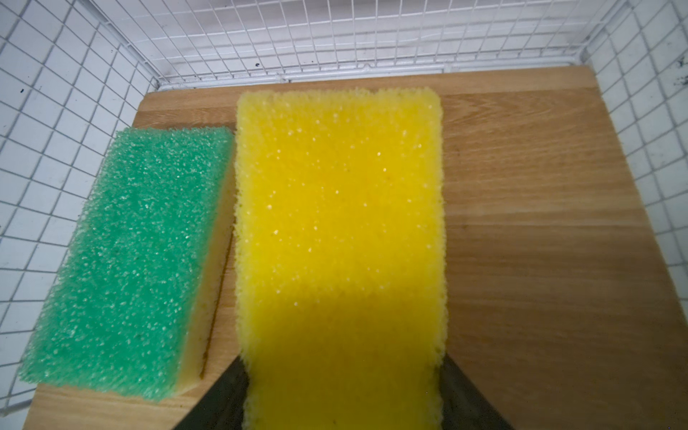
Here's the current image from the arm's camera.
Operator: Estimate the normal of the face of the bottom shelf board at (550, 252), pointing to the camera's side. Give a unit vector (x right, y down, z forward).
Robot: x=-0.11, y=-0.32, z=-0.94
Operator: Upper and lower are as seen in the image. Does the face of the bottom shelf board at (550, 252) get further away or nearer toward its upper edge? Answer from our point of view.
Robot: further away
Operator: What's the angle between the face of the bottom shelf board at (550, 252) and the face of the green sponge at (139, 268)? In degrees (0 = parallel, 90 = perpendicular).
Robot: 1°
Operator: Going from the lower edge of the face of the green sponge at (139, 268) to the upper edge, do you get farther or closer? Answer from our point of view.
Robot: farther
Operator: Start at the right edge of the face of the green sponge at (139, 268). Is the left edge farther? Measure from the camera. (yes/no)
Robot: yes
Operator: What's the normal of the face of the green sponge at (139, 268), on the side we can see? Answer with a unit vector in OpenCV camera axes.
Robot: x=-0.10, y=-0.31, z=-0.95
